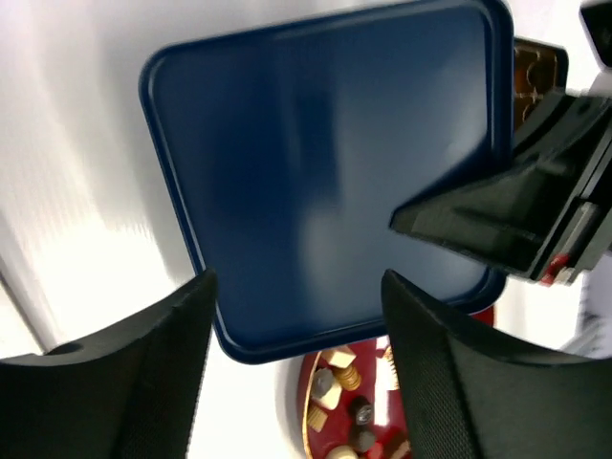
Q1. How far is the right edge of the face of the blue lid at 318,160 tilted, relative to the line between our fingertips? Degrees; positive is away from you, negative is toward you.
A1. 6

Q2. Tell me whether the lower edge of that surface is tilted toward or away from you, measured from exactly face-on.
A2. away from me

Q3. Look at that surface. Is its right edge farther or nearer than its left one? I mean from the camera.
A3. farther

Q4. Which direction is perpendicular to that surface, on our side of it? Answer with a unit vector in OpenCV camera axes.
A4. (0.12, 0.33, -0.94)

